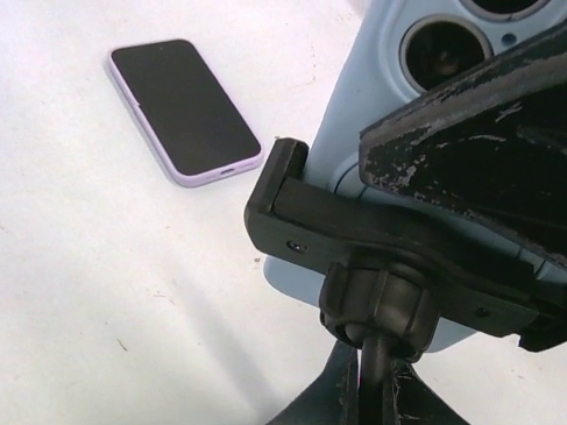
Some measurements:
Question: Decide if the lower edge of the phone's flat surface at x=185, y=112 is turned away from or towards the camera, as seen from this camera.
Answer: Towards the camera

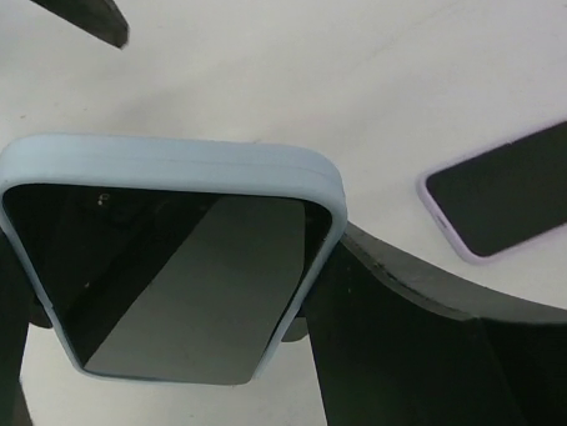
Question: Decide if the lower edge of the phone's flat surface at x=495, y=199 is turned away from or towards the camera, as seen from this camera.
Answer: Towards the camera

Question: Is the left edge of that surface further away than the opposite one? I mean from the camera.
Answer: No

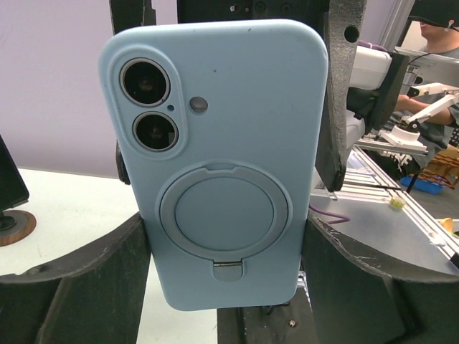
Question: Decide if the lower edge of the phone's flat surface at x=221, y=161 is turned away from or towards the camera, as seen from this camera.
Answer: Away from the camera

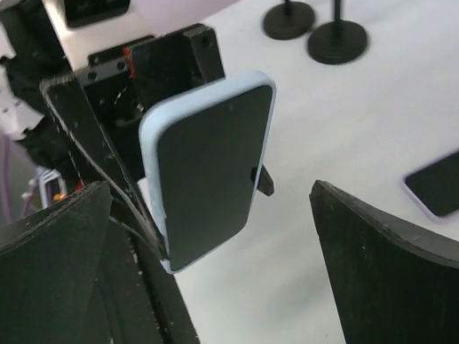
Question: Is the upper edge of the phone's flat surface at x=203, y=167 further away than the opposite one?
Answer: No

